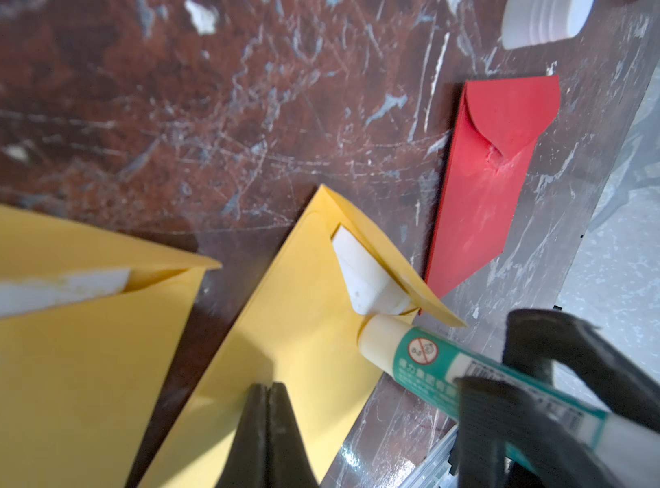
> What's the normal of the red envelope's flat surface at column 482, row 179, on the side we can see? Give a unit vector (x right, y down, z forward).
[0.70, 0.34, -0.63]
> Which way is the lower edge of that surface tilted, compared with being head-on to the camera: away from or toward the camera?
away
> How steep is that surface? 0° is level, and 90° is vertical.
2°
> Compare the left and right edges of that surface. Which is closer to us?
left
